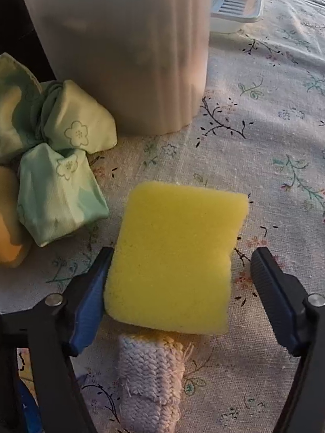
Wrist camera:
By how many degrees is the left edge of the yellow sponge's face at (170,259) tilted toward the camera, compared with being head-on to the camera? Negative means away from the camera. -4
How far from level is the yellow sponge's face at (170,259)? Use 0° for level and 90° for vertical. 1°
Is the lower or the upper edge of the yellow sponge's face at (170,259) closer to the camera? the lower edge
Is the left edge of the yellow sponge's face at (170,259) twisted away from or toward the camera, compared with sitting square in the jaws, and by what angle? away from the camera by 1°
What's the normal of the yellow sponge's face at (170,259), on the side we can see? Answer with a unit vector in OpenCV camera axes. x=-0.09, y=-0.33, z=-0.94
